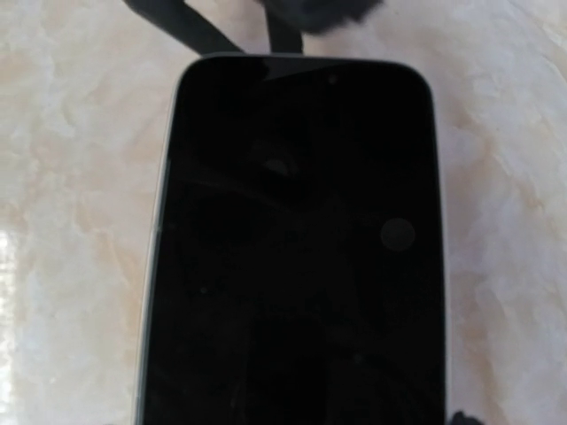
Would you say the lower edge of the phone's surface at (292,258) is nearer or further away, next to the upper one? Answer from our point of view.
Nearer.

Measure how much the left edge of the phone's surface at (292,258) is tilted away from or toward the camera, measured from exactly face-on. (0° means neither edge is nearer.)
0 degrees.

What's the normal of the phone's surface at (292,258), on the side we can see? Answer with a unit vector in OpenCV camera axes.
[-0.02, -0.30, -0.95]

